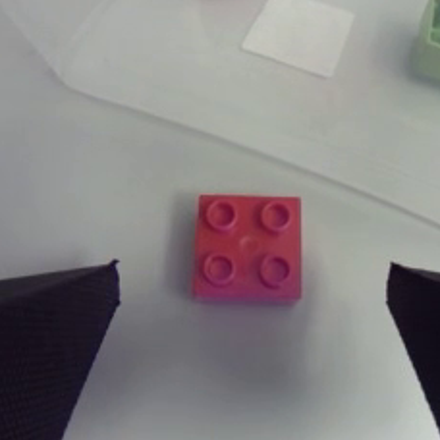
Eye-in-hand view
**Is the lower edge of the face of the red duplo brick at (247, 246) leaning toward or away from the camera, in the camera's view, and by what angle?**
12° toward the camera

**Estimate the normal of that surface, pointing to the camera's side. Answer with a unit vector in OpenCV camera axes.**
(-0.04, -0.26, -0.96)

